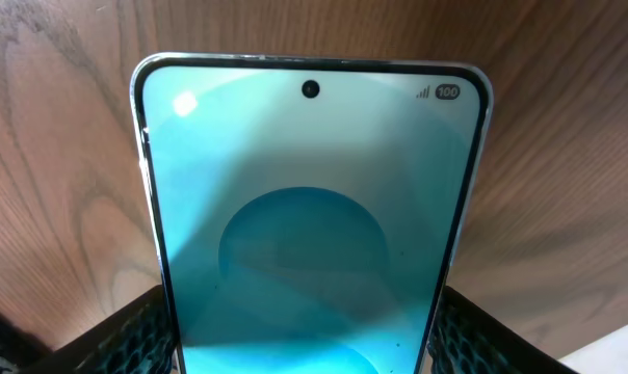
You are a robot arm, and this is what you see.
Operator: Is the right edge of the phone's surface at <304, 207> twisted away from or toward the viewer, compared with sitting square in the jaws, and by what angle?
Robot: Toward the viewer by 1°
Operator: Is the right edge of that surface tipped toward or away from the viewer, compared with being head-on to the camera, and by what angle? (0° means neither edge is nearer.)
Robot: 0°
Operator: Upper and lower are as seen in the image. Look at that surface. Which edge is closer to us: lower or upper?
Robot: The upper edge
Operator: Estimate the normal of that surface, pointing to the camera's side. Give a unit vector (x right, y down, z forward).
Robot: (0.02, 0.40, -0.92)
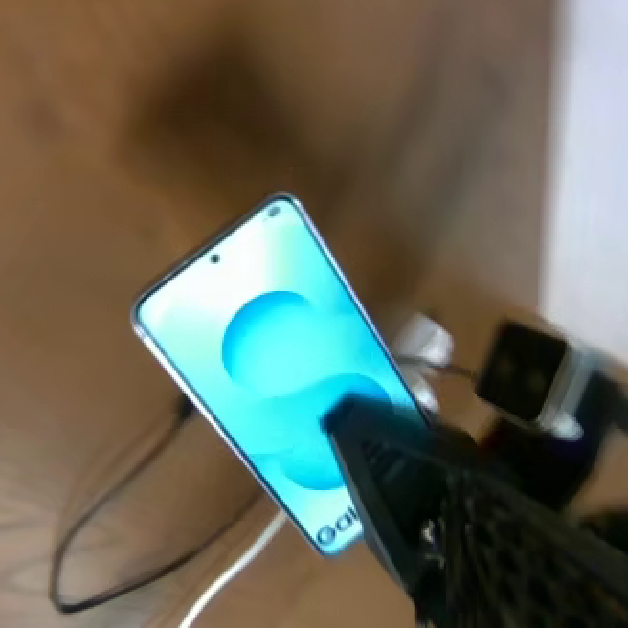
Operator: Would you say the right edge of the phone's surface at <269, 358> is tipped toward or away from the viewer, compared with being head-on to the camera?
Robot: Away from the viewer
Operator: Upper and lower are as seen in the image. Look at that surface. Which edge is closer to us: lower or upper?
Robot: The upper edge
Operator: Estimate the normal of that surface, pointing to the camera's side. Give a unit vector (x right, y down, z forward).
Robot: (0.45, 0.32, -0.84)
